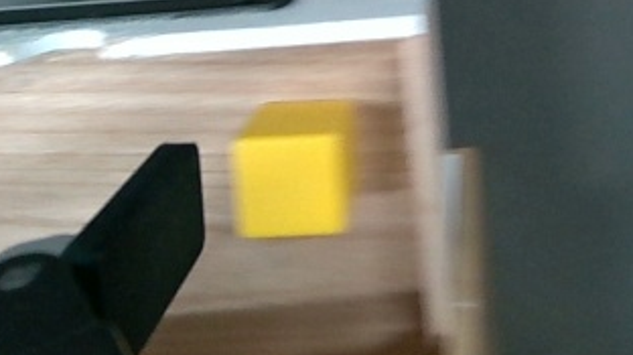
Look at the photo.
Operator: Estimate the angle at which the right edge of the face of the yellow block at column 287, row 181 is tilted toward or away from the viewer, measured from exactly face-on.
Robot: toward by 10°
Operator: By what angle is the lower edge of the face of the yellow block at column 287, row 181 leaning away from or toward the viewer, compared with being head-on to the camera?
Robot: away by 24°
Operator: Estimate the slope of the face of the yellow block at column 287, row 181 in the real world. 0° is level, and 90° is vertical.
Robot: 5°
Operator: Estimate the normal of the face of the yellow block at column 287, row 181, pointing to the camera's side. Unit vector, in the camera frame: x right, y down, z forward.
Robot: (-0.13, 0.40, -0.90)
